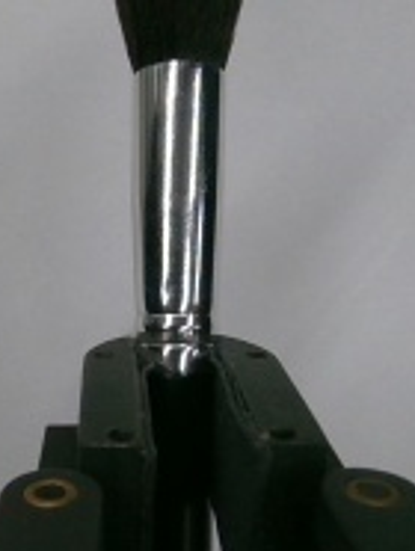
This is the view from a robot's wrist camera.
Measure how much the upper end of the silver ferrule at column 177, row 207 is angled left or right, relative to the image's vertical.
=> Right by 1°.
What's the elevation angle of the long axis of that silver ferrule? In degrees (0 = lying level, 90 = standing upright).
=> 28°.
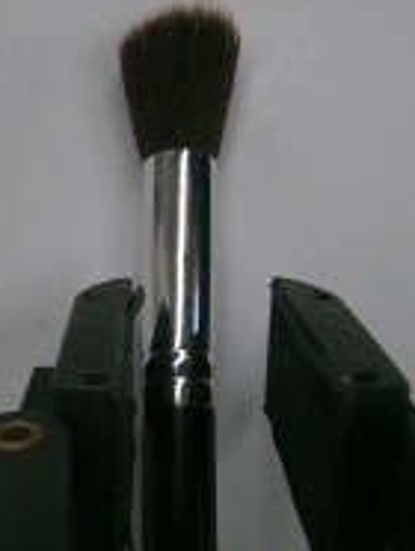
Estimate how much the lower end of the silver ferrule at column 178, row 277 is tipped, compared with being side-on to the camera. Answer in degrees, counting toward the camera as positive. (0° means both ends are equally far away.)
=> 21
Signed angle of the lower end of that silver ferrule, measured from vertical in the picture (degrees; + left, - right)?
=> 0
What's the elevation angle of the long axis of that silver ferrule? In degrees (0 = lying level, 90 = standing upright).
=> 1°.
